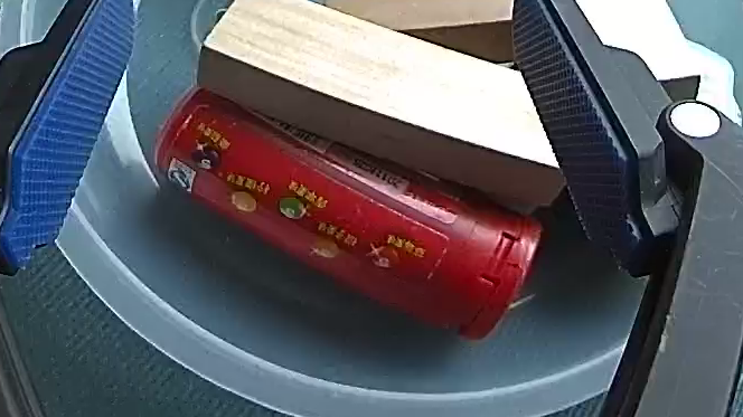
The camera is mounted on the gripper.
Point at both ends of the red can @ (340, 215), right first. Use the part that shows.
(524, 288) and (165, 123)
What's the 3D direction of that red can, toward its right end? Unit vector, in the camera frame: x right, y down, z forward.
[0.90, 0.44, -0.02]
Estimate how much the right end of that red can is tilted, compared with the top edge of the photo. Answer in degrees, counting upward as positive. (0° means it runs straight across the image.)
-25
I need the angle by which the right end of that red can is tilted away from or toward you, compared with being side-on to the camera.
3 degrees toward me
